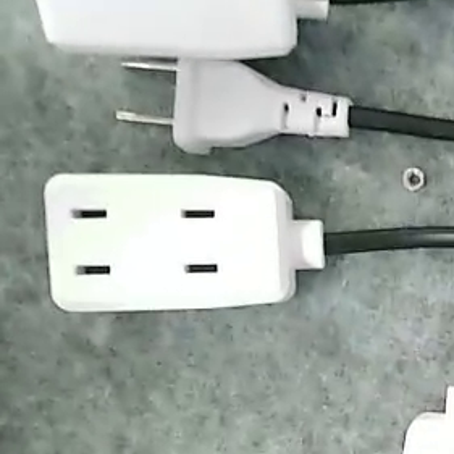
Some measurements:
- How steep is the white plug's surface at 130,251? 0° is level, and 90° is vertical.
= 10°
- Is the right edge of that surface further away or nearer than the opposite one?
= Nearer
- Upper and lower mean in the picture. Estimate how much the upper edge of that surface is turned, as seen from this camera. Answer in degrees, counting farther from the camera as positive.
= 2
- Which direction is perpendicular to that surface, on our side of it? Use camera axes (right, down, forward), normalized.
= x=-0.13, y=-0.07, z=-0.99
